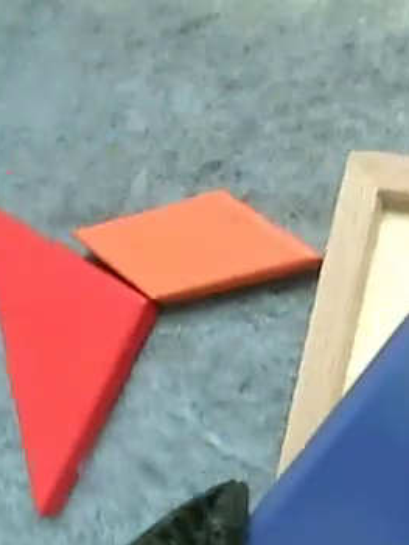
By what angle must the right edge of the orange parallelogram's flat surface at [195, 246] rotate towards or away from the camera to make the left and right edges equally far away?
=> turn it away from the camera by 28 deg
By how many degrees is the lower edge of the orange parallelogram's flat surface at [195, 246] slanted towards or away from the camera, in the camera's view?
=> towards by 17 deg
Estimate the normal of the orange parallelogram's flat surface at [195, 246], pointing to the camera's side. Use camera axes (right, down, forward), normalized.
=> x=-0.45, y=-0.23, z=-0.86
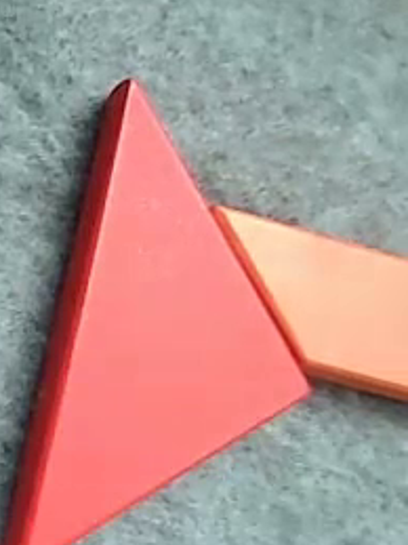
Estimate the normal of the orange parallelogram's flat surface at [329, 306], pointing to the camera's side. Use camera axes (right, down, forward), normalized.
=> x=0.55, y=-0.22, z=-0.81
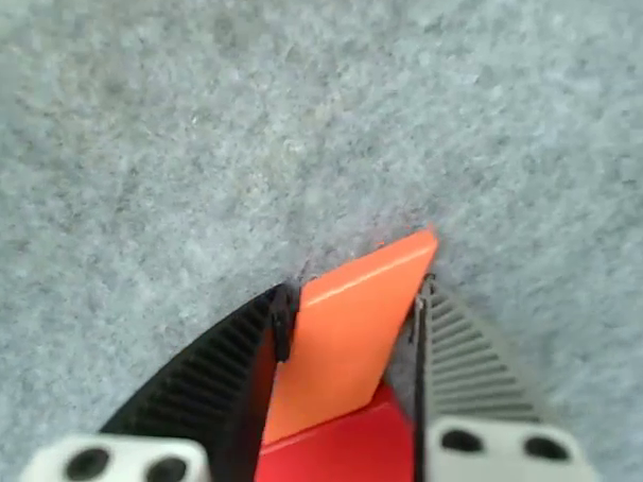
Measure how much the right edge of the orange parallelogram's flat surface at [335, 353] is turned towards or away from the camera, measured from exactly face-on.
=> away by 5 deg
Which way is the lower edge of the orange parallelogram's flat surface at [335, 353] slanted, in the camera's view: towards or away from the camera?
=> away
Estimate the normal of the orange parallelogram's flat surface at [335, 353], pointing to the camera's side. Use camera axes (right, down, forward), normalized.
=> x=0.04, y=0.41, z=-0.91
